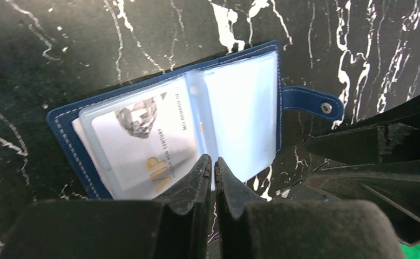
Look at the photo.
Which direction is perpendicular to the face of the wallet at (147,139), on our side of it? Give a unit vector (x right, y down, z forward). x=0.48, y=0.33, z=-0.81
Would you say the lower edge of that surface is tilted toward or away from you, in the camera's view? away
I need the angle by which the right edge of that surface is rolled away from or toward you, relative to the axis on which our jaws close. away by 30 deg
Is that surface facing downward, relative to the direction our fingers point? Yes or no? no
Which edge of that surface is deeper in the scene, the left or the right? right
